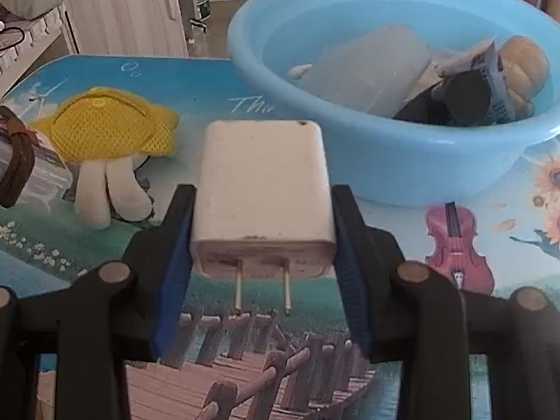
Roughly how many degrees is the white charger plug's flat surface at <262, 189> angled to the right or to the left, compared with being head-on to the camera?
to the left by 3 degrees
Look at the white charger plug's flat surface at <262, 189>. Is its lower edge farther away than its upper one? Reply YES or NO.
NO
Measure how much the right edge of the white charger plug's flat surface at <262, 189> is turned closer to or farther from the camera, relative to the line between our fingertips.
closer to the camera by 3 degrees
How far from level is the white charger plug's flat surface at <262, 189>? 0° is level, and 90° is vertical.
10 degrees
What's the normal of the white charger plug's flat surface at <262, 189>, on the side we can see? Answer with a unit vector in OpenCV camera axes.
x=-0.01, y=-0.51, z=-0.86
